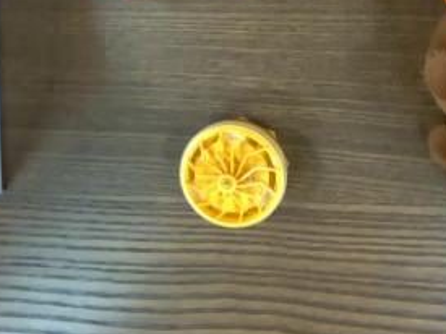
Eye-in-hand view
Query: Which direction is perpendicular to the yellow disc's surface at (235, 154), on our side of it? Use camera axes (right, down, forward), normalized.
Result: x=-0.19, y=0.22, z=-0.96
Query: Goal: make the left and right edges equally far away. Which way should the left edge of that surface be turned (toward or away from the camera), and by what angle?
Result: Turn it toward the camera by 10°.
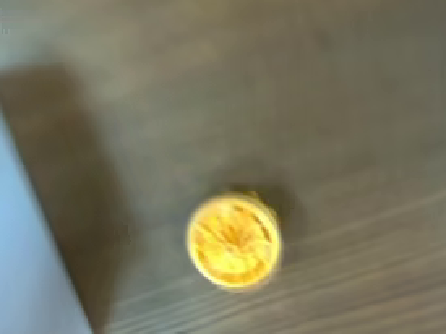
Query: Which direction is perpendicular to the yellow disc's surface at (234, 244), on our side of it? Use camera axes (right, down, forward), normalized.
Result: x=-0.14, y=0.18, z=-0.97
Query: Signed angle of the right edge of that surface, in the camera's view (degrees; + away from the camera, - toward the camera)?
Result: -7
